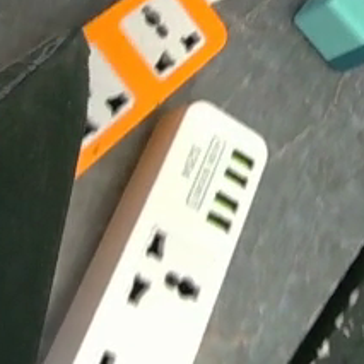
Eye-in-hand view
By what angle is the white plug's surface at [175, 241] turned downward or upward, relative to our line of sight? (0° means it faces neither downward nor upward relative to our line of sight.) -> 2 degrees up
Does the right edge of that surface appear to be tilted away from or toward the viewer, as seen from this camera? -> away
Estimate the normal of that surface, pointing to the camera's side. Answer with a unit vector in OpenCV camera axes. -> (0.45, -0.10, -0.89)
